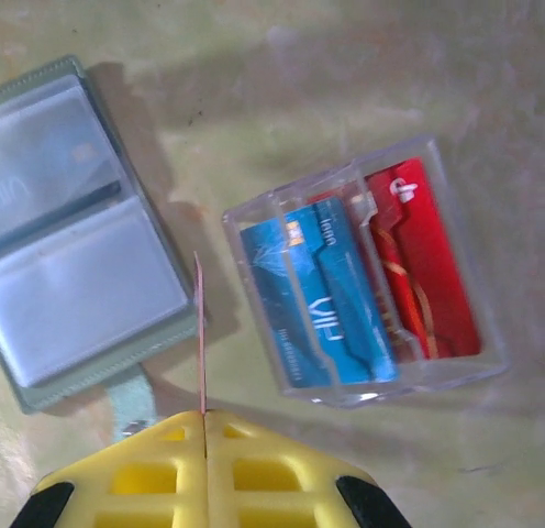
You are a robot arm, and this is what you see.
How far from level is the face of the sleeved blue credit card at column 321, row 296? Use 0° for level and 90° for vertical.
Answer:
44 degrees
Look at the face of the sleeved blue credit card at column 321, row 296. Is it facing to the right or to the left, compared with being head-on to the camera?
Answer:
To the left
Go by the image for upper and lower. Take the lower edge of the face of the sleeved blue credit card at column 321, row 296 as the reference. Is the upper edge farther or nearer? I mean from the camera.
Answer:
Nearer
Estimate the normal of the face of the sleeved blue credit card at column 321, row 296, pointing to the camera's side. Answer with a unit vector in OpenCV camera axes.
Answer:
x=-0.47, y=0.20, z=-0.86
